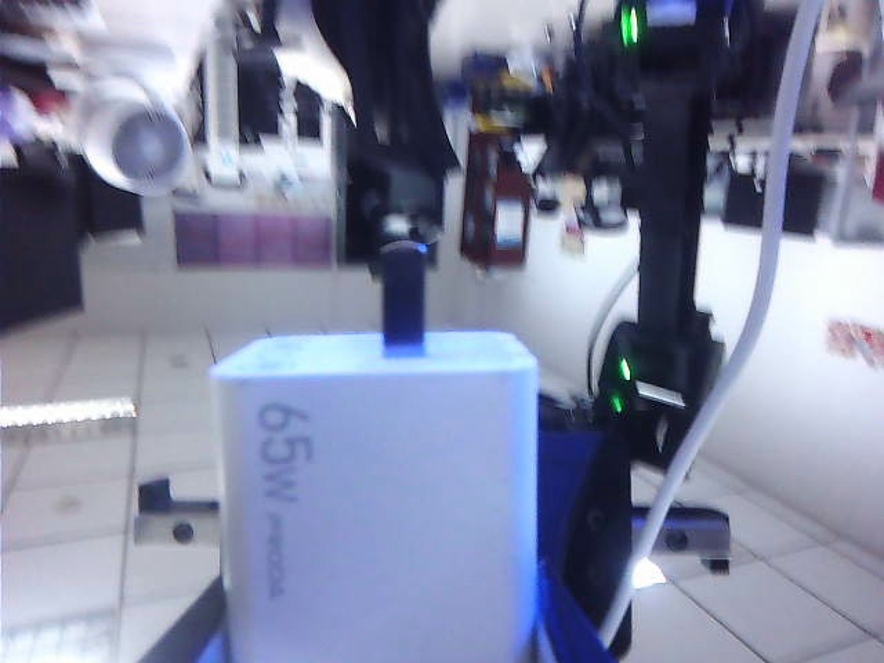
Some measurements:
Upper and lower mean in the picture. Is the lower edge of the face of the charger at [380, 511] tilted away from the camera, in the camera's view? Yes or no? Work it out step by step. Normal (right, down, forward): [0.12, 0.10, -0.99]
Result: yes
